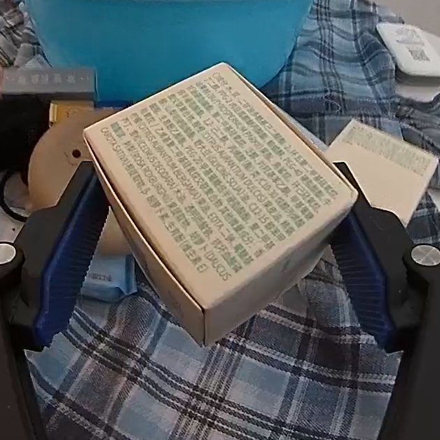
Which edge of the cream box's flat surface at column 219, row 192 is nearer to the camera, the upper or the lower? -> Lower.
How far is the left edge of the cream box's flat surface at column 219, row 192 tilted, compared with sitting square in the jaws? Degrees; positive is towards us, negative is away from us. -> 2
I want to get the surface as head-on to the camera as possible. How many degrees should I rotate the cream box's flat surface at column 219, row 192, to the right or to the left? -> Turn it left by 3 deg.
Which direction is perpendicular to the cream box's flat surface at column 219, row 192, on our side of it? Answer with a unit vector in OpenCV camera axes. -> x=0.05, y=-0.40, z=-0.91
